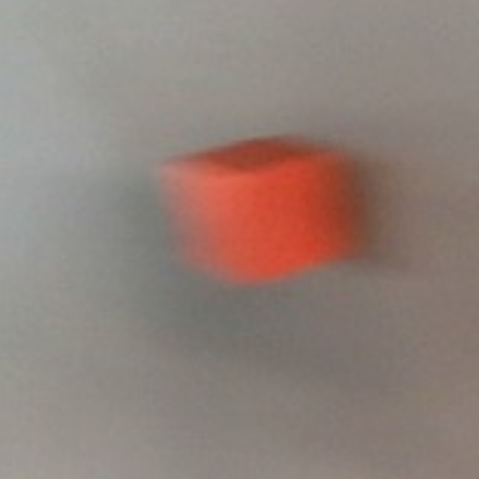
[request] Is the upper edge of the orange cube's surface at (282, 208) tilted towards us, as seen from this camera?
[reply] Yes
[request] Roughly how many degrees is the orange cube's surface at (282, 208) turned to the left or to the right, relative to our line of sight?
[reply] 33° to the right
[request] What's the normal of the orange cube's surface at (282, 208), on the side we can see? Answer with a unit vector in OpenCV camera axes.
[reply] x=0.52, y=0.14, z=-0.85
